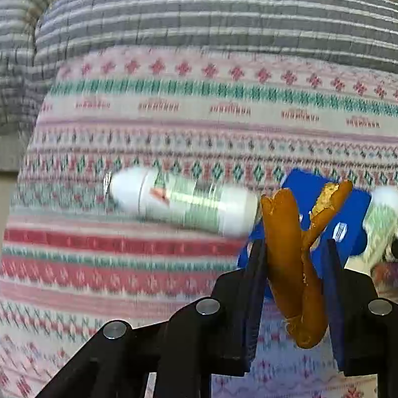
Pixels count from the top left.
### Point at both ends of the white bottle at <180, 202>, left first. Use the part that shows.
<104, 181> and <257, 221>

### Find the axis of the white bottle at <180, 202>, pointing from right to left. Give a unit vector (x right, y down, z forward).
[-0.96, -0.23, 0.13]

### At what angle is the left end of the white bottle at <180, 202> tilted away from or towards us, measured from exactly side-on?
away by 11°

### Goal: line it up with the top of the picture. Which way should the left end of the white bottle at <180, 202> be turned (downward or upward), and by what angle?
turn it down by 15°

